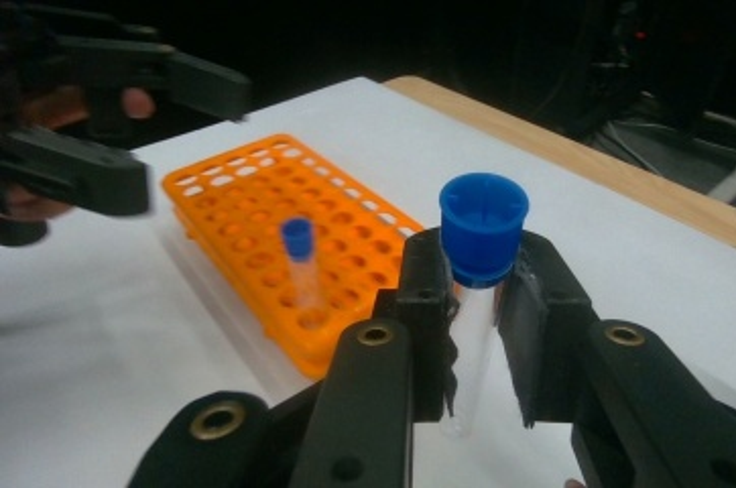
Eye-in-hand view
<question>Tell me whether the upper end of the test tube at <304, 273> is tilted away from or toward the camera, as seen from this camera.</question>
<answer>Toward</answer>
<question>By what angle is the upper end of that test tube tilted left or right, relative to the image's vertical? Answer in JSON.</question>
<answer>{"direction": "left", "degrees": 11}</answer>
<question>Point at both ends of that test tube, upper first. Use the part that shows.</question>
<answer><294, 218> and <315, 328></answer>
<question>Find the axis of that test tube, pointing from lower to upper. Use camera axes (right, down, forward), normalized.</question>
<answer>(-0.02, -0.68, -0.74)</answer>
